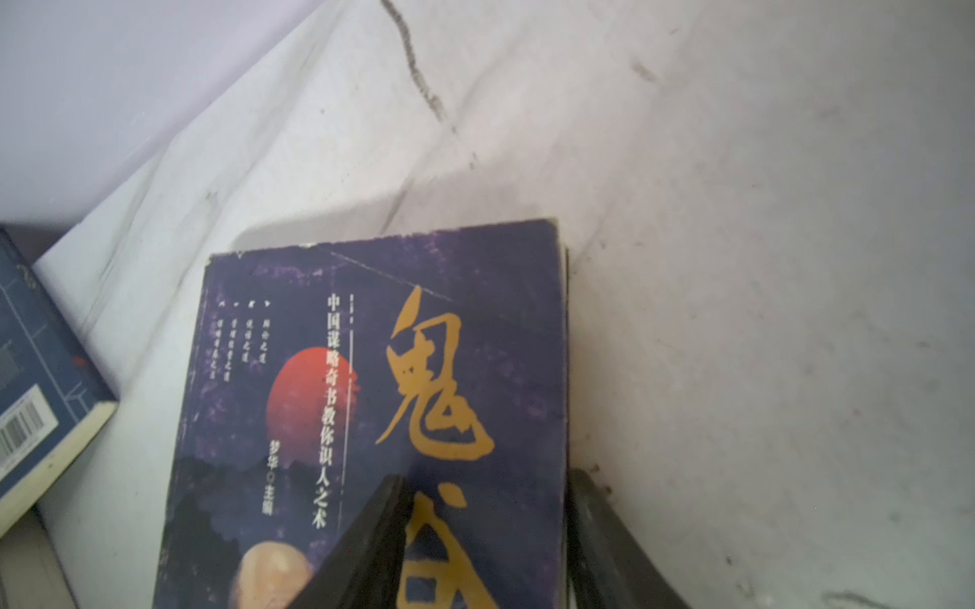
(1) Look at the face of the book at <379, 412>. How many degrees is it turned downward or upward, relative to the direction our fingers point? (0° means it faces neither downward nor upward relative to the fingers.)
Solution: 36° up
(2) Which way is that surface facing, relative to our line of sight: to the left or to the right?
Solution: left
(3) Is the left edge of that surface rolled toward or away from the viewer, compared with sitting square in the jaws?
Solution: away
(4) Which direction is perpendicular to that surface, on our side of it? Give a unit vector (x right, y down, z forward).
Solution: x=-0.34, y=-0.12, z=-0.93
